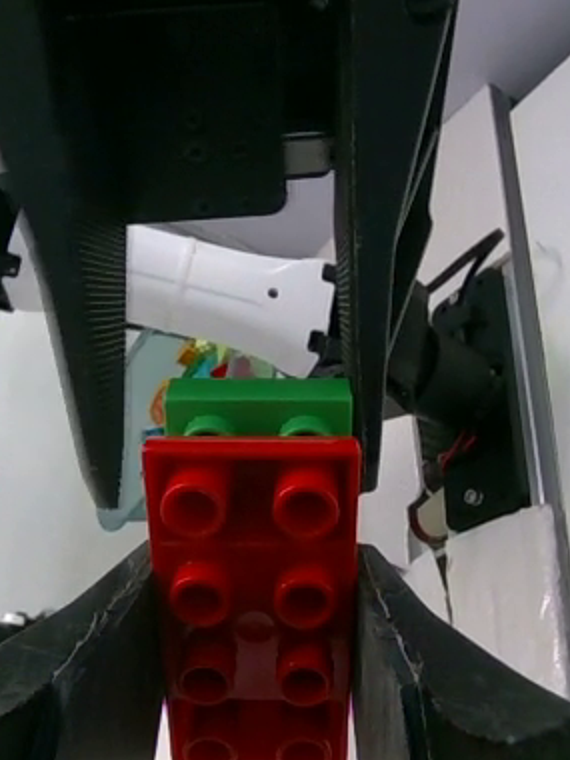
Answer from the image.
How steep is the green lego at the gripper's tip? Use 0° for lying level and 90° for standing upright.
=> 57 degrees
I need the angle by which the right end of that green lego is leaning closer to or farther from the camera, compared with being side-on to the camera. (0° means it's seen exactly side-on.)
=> closer by 4 degrees
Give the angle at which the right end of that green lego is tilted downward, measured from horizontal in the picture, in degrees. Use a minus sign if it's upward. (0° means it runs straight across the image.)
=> 1
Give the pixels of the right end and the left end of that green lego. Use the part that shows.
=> 351,408 and 164,406
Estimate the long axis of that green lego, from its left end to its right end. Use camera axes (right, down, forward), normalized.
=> x=1.00, y=0.01, z=-0.03
